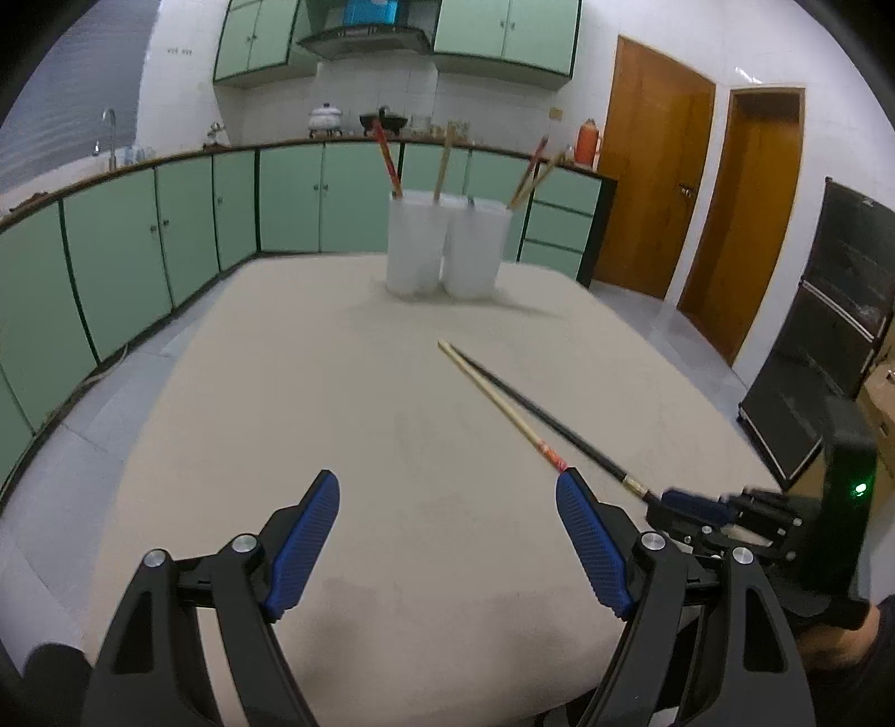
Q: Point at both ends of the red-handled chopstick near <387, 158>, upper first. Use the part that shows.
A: <374, 119> and <400, 197>
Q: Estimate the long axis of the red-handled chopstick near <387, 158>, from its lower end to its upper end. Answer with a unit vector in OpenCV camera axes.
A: (-0.18, -0.53, -0.83)
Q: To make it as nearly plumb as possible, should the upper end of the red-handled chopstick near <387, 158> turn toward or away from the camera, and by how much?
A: turn it away from the camera by 21 deg
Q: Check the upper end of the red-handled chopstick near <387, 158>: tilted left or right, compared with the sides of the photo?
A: left
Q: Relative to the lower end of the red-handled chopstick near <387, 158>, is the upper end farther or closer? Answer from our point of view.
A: closer
